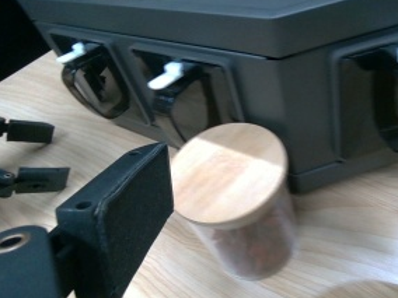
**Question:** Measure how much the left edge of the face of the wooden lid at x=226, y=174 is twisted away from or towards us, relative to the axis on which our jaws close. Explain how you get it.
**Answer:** Normal (right, down, forward): x=-0.34, y=-0.65, z=-0.68
Line between the fingertips: x=0.97, y=0.01, z=-0.23
Result: 10 degrees away

